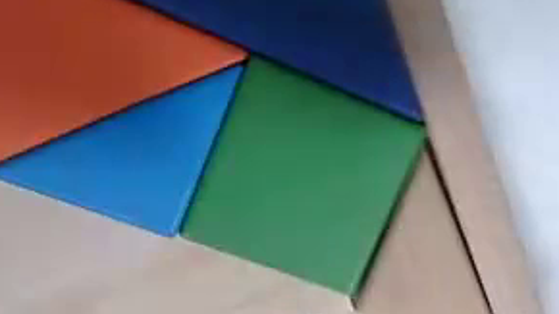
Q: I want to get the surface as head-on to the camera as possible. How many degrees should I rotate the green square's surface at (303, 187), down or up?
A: Turn it 17° up
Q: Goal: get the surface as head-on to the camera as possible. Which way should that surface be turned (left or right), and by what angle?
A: Turn it 8° left
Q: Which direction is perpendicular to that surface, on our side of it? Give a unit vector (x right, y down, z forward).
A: x=0.10, y=0.25, z=-0.96
